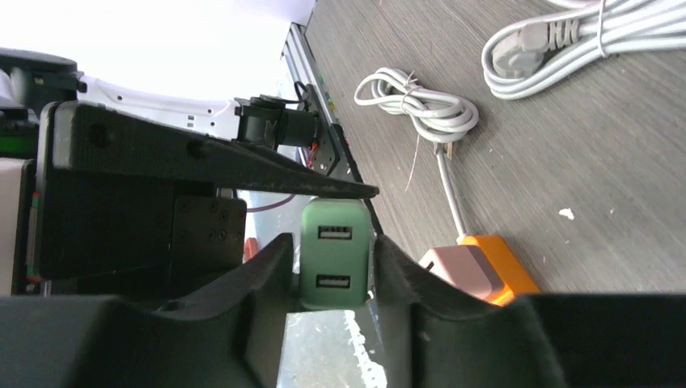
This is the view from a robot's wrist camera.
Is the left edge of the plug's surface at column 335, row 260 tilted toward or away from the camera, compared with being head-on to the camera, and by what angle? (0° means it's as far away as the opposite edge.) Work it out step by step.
Normal (right, down, forward): [-0.04, 0.05, -1.00]
Result: away by 4°

